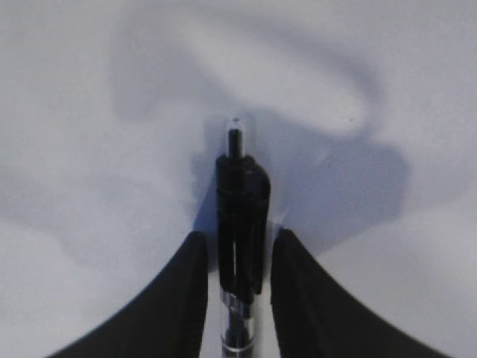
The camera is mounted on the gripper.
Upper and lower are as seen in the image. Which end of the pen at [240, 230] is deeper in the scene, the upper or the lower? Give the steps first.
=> Ends: upper [242, 119]; lower [239, 357]
Axis, lower to upper (right, down, forward): (0.01, -0.93, -0.37)
Result: the lower end
